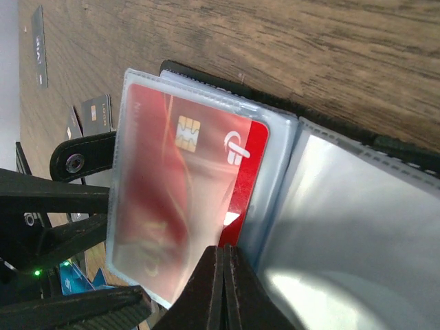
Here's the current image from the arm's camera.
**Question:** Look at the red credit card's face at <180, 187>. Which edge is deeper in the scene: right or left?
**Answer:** left

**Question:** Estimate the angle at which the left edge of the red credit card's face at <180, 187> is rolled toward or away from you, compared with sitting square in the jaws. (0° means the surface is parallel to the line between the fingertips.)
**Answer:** 28° away

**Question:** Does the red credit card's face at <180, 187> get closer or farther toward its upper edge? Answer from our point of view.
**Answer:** closer

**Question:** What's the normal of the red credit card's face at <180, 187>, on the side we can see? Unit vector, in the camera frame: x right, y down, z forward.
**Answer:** x=-0.47, y=0.20, z=-0.86

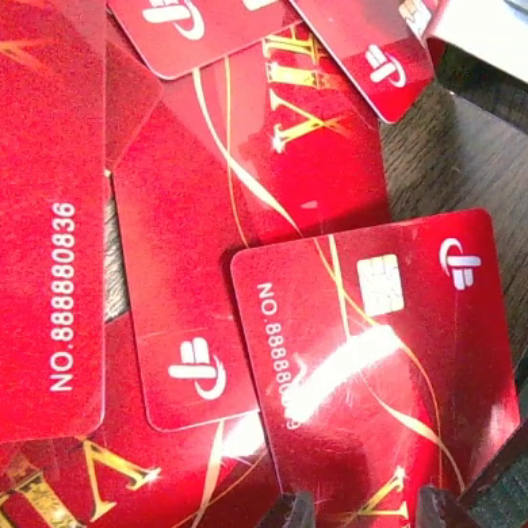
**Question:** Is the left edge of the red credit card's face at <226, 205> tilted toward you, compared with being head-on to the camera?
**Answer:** yes

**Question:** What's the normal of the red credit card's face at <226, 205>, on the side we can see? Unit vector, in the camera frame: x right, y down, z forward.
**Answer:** x=0.41, y=-0.14, z=-0.90

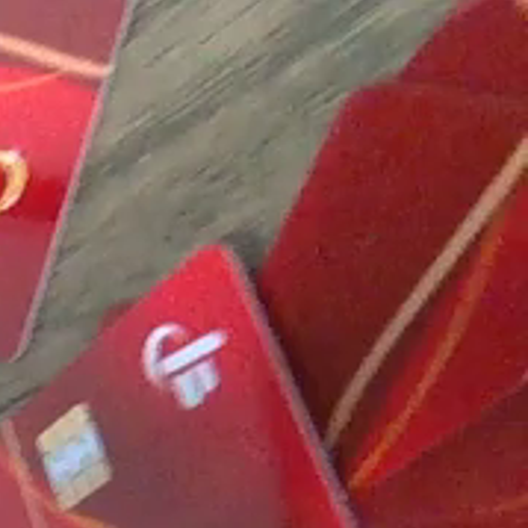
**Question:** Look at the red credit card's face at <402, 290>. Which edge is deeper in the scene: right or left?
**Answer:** left

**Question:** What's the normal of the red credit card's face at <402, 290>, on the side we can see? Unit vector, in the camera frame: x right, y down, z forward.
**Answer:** x=-0.61, y=-0.20, z=-0.76

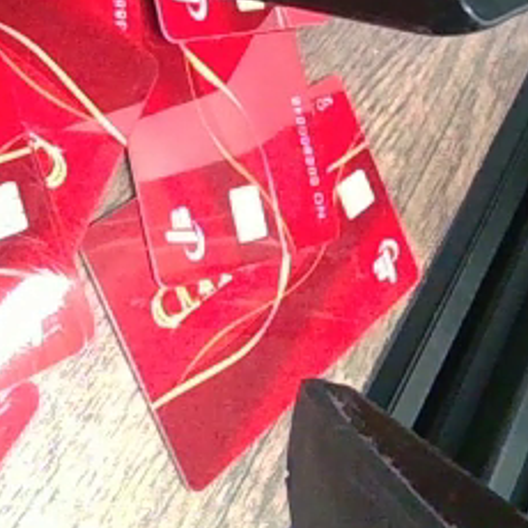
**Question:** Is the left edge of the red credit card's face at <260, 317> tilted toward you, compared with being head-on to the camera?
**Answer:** yes

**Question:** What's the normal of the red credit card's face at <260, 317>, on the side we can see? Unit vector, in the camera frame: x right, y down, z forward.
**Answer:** x=0.73, y=-0.04, z=-0.68

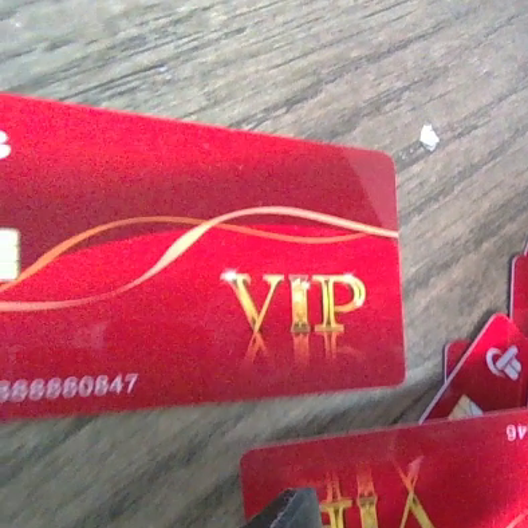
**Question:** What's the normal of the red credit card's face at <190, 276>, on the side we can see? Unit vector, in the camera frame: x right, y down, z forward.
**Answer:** x=0.20, y=-0.20, z=-0.96

